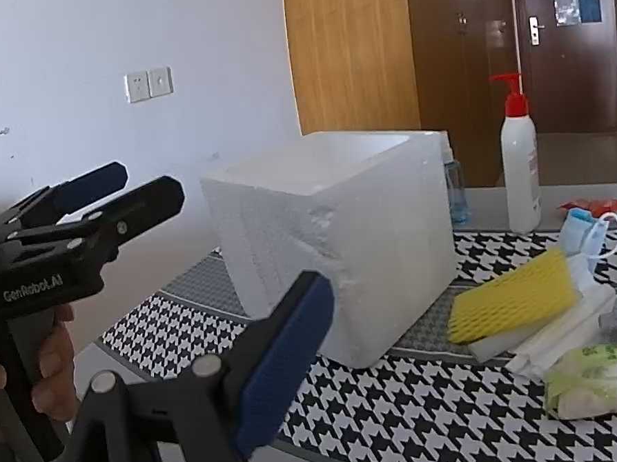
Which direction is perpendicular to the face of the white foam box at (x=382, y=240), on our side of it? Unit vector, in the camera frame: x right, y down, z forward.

x=0.66, y=0.13, z=-0.74

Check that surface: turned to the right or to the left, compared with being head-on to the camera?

right

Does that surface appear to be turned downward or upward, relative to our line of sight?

down

